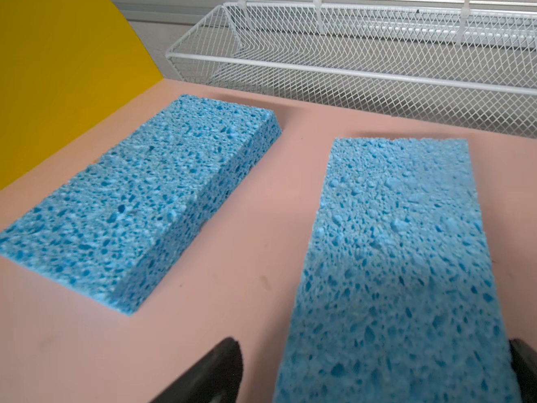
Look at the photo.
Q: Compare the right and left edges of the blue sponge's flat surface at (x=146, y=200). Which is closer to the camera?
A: right
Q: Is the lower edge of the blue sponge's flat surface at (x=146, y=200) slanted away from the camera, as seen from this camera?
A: no
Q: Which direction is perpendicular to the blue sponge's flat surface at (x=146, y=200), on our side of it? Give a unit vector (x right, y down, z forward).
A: x=-0.32, y=-0.63, z=-0.71
